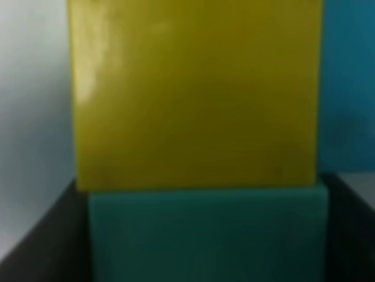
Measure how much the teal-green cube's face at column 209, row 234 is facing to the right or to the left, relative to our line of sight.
4° right
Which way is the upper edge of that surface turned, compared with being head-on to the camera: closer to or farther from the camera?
Closer
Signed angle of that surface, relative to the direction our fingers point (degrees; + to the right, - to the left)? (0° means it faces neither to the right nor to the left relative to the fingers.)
-1
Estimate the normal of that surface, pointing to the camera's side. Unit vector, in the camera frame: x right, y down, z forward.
[0.02, 0.42, -0.91]
